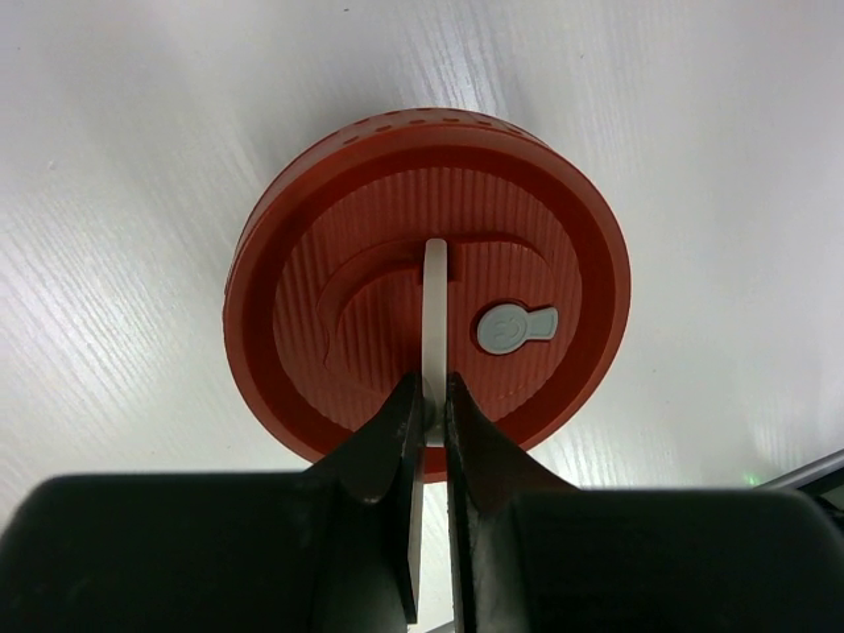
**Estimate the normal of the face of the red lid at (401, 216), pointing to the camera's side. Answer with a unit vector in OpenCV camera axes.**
[0.18, 0.47, -0.86]

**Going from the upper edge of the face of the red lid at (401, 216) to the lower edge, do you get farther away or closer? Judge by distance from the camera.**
farther away

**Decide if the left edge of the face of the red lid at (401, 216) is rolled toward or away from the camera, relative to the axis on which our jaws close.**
toward

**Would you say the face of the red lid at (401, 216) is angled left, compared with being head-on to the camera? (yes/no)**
no

